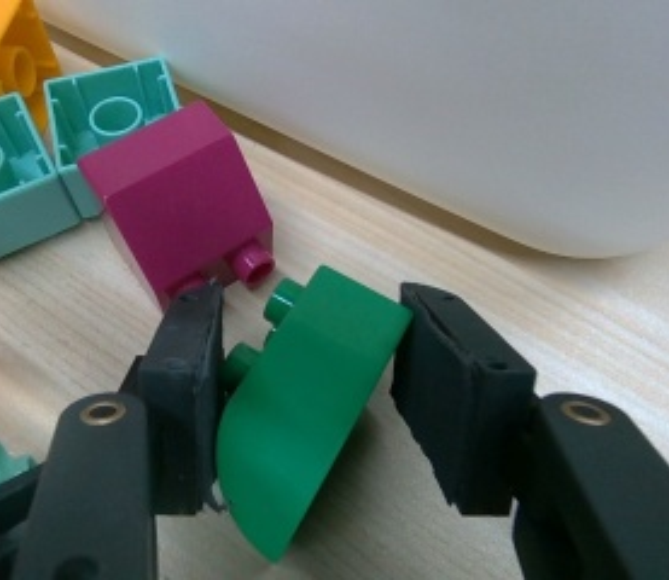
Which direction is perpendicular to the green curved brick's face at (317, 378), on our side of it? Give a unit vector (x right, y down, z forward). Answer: [0.15, -0.50, -0.85]
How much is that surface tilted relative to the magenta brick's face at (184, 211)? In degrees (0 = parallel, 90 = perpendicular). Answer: 53 deg
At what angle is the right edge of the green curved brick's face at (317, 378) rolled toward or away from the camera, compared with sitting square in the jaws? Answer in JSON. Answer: {"direction": "away", "degrees": 2}
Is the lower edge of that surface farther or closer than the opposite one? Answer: closer
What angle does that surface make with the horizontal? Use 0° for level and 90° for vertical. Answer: 3 deg
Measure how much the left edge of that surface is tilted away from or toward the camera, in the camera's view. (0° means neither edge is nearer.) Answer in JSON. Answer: {"direction": "toward", "degrees": 8}
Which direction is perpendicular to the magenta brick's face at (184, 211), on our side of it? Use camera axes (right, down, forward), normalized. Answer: [0.51, 0.31, -0.80]
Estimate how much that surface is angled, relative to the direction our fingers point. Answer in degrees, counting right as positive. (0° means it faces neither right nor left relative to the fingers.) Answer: 23
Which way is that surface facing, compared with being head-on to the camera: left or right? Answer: right
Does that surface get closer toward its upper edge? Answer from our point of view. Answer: yes
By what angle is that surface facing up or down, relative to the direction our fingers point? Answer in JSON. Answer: {"direction": "down", "degrees": 1}
